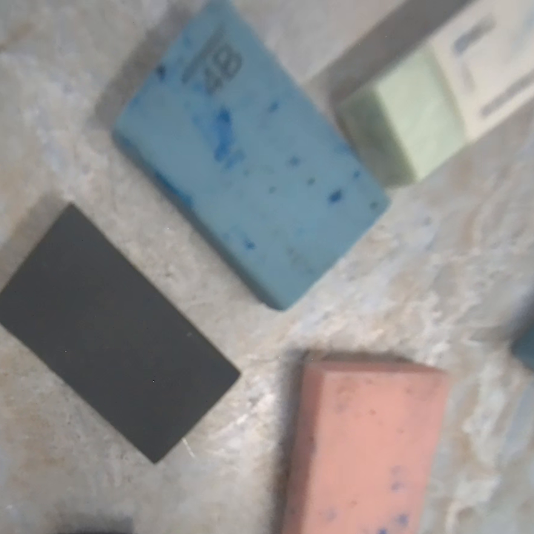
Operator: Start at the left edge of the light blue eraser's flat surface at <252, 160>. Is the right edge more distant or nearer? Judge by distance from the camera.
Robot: More distant
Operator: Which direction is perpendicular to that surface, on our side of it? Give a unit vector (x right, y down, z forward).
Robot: (0.34, 0.06, -0.94)
